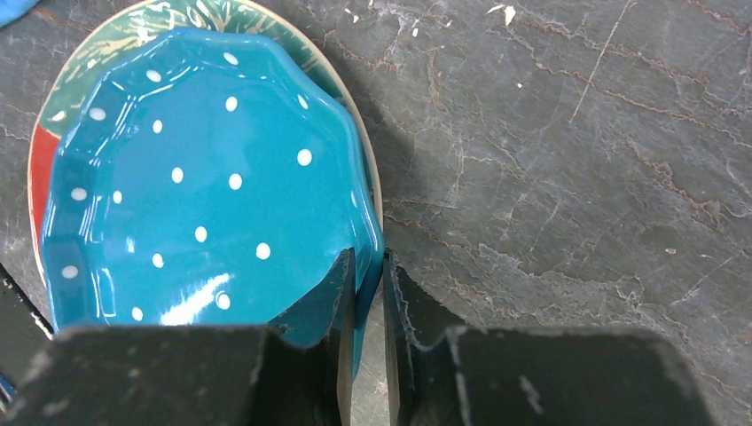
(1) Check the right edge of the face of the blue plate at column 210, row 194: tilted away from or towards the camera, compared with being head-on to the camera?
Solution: towards the camera
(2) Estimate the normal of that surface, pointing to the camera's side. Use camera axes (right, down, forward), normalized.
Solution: x=-0.35, y=0.02, z=-0.94
